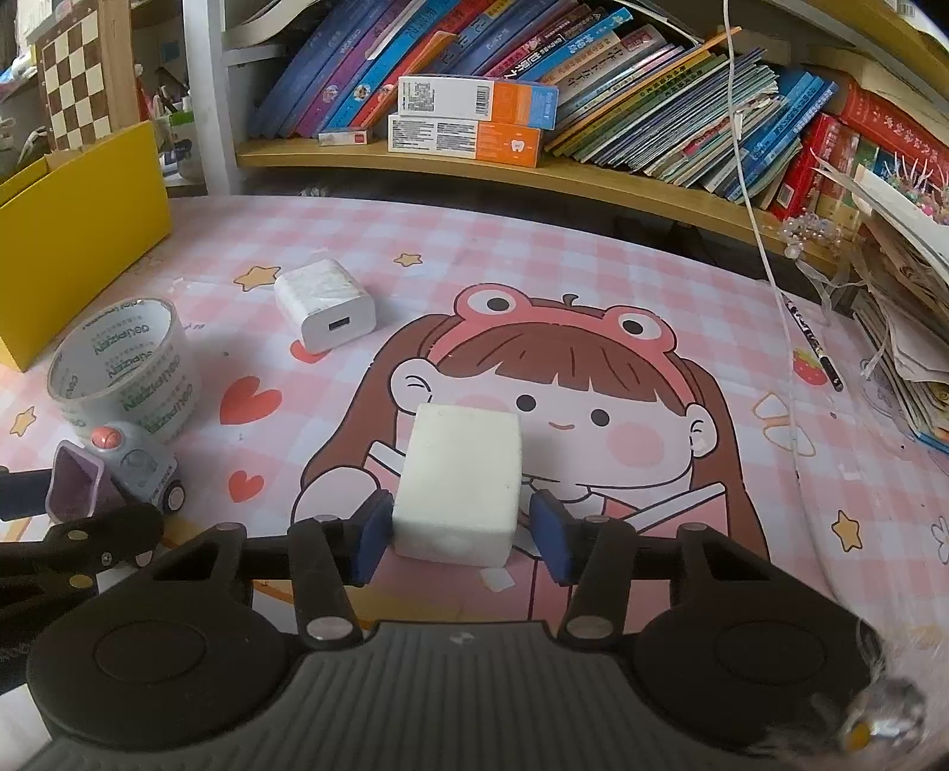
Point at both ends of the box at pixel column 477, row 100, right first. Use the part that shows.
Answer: column 557, row 111 and column 398, row 95
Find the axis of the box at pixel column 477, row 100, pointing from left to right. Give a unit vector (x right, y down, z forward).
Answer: (0.98, 0.20, -0.09)
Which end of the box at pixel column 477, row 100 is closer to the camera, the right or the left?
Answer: Right
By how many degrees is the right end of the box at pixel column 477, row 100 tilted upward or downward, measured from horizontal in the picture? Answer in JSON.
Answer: {"direction": "down", "degrees": 6}
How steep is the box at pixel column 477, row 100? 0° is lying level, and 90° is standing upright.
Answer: 1 deg
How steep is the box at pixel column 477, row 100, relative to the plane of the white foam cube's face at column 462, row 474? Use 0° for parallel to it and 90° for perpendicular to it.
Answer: 3 deg
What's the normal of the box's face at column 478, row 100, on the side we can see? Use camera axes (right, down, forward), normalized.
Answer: (-0.20, 0.66, -0.72)
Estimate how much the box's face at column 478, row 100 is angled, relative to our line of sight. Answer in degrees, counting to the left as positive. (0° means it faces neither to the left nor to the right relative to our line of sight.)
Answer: 11
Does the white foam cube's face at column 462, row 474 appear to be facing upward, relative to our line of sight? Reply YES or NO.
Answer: YES
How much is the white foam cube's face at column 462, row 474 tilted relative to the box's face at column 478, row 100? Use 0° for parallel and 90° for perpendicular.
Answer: 89 deg
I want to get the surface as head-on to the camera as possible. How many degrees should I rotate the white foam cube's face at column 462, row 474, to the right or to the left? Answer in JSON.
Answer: {"turn": "left", "degrees": 2}
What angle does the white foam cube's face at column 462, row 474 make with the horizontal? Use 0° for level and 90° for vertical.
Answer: 2 deg
